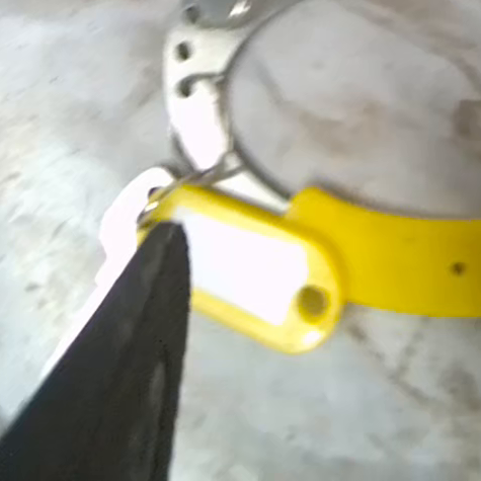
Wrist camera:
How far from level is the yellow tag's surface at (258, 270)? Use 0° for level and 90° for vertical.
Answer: 5 degrees.
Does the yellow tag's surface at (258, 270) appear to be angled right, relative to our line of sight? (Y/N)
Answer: N
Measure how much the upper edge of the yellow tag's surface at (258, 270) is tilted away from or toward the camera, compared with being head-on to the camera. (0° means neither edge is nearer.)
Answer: 10 degrees toward the camera.
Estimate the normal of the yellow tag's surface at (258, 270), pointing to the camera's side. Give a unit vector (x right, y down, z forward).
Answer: (-0.33, 0.14, -0.93)
